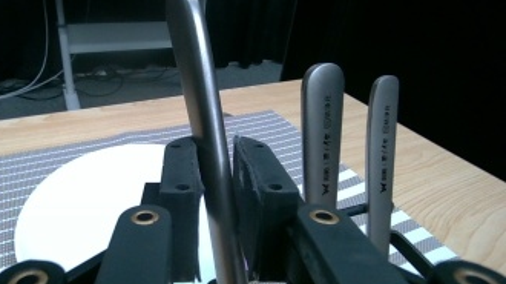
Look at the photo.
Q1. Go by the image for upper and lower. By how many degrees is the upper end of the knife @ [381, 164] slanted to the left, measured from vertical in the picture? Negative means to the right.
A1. -2

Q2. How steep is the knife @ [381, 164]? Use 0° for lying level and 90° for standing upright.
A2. 67°

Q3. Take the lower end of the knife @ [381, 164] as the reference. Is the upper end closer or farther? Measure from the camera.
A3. Closer

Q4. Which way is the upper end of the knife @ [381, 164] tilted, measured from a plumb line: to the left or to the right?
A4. To the left

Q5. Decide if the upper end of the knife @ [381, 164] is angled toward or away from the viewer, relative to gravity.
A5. Away from the viewer

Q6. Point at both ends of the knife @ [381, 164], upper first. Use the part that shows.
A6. [384, 76] and [377, 253]

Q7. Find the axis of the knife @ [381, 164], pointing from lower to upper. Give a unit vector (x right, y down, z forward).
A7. (-0.06, -0.97, -0.24)

